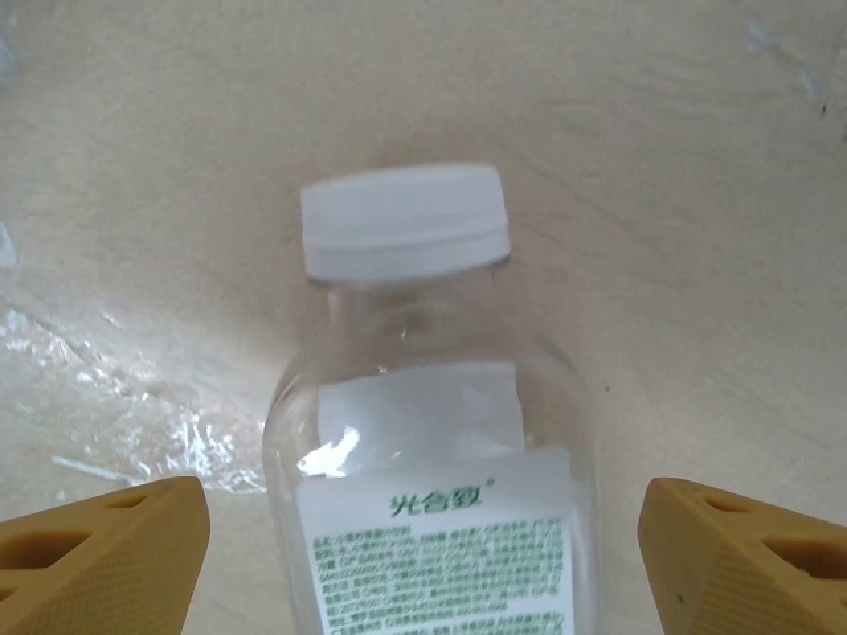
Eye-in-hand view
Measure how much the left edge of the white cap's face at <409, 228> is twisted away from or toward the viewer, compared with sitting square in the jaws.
2° toward the viewer
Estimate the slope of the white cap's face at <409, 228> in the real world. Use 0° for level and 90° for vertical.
0°
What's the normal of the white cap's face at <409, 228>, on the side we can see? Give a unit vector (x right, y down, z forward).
[0.03, 0.26, -0.97]
